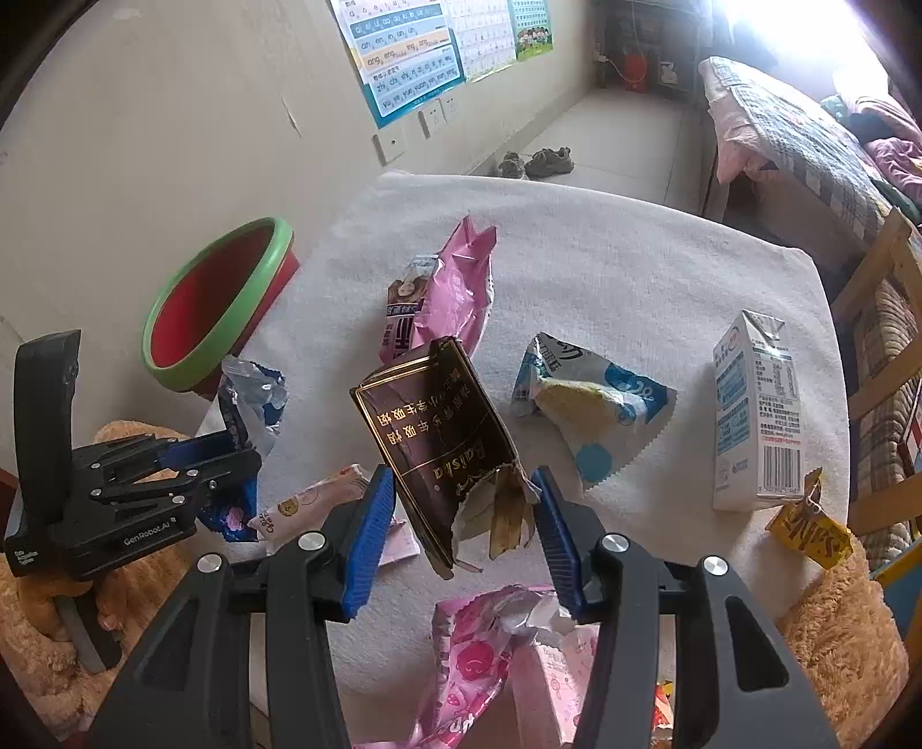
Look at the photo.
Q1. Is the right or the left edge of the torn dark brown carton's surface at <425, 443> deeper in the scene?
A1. Right.

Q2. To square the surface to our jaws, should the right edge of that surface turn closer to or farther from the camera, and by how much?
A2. Turn it 15 deg closer to the camera.

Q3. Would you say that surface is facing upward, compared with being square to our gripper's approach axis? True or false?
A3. True.

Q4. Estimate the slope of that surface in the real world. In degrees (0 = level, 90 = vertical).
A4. 29 deg.

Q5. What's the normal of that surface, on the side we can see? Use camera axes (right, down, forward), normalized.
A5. [0.26, -0.26, -0.93]

